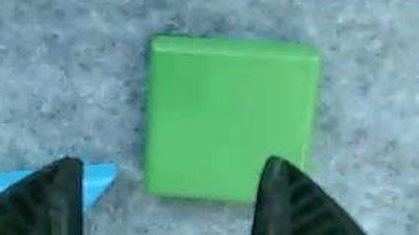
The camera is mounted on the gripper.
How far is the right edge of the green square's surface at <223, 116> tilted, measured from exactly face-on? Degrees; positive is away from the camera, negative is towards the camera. 5
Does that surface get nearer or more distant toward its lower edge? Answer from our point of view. More distant
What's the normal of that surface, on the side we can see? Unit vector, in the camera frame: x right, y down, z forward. (0.07, 0.41, -0.91)
